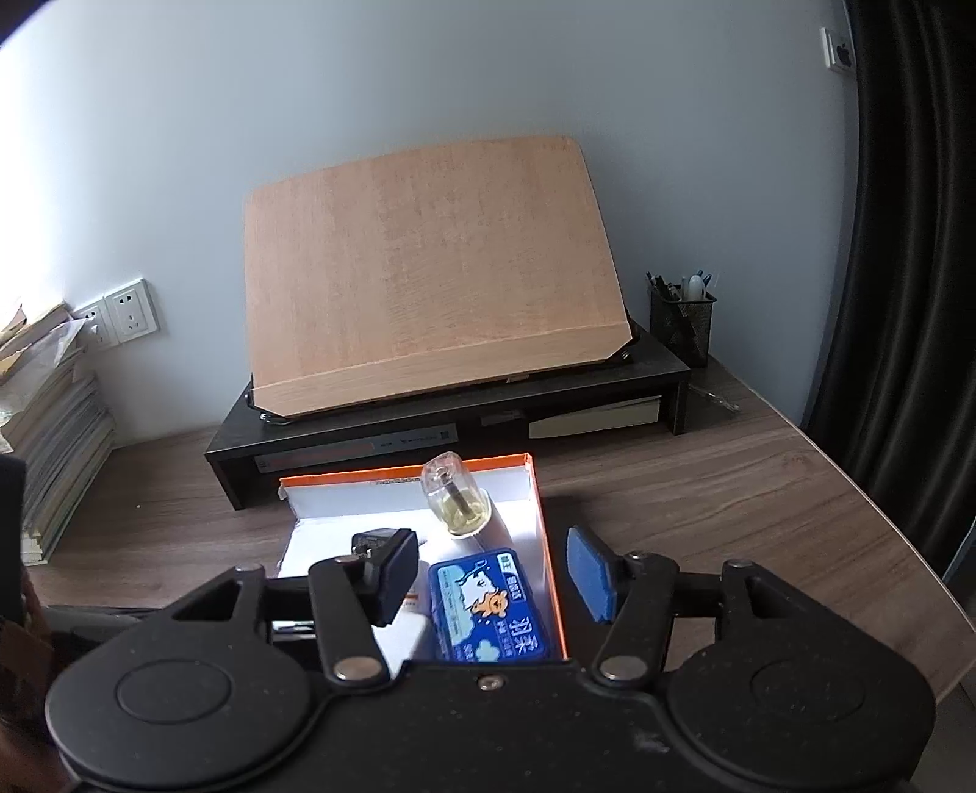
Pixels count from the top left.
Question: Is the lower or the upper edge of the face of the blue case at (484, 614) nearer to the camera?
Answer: the lower edge

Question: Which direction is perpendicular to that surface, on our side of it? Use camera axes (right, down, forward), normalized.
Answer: (-0.09, -0.87, -0.48)

